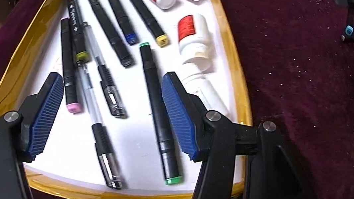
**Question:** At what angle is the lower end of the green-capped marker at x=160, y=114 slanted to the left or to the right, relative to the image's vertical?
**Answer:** 13 degrees to the right

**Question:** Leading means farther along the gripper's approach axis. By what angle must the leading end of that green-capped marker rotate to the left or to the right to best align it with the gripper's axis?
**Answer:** Turn it 5 degrees to the right

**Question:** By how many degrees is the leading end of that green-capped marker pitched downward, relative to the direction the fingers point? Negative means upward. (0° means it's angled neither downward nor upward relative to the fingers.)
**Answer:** -27

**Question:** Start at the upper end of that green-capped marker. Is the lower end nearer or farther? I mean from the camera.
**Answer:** Nearer

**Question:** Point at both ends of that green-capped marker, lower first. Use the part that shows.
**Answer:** x=174, y=184 and x=143, y=43

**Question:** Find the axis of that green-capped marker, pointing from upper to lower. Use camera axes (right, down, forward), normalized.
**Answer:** [0.27, 0.89, -0.38]

